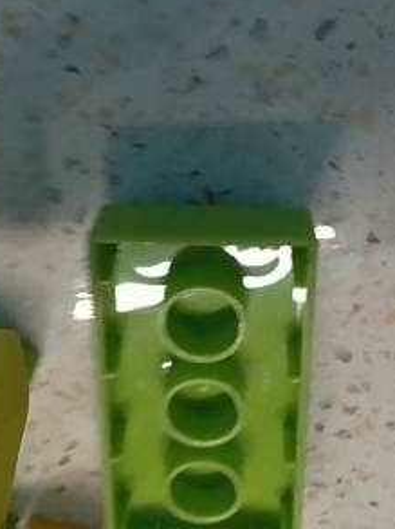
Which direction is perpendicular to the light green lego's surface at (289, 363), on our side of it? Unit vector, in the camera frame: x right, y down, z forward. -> x=-0.05, y=0.52, z=-0.85
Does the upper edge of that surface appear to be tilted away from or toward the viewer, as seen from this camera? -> Toward.
